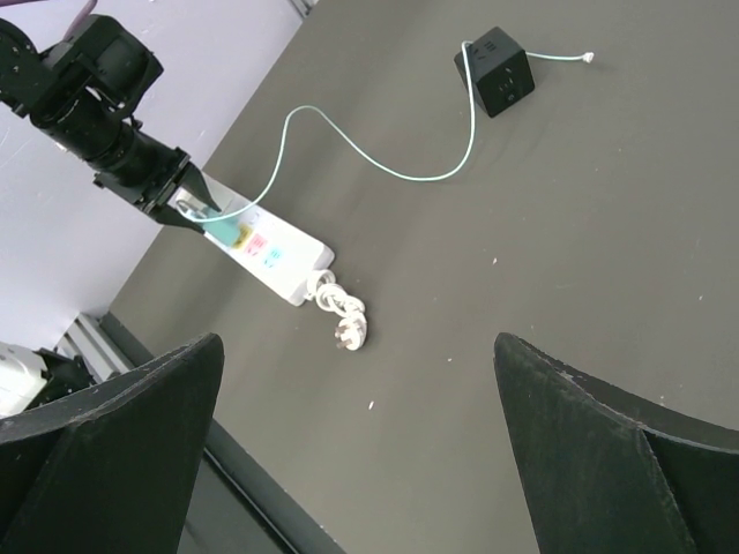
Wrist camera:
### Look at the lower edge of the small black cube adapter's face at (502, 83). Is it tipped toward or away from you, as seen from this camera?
Away.

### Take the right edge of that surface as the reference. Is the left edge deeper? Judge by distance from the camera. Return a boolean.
False

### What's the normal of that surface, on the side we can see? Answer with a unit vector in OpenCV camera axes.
[0.27, 0.76, -0.59]

